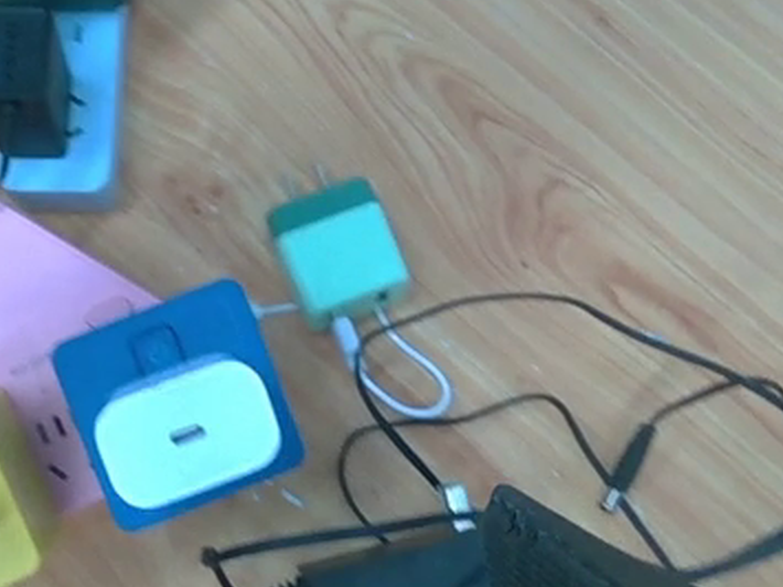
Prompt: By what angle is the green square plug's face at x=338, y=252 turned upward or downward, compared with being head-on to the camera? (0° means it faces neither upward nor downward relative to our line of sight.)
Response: 20 degrees up

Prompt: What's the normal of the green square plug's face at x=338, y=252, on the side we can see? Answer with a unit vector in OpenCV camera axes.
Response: x=0.12, y=-0.29, z=-0.95

